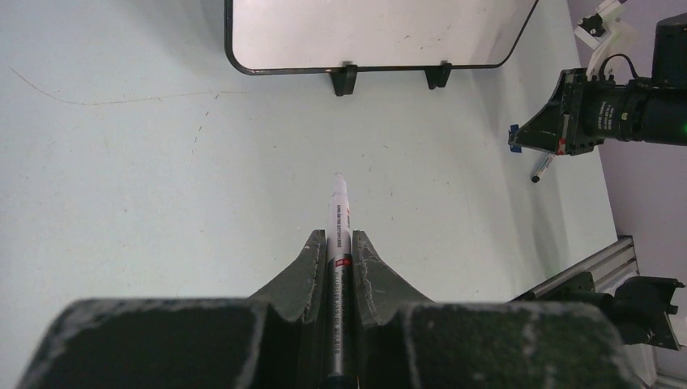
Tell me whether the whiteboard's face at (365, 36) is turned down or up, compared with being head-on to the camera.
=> Down
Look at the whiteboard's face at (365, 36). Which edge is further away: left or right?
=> Right
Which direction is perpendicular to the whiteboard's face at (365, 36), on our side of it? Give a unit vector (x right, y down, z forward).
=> x=0.53, y=0.62, z=-0.58
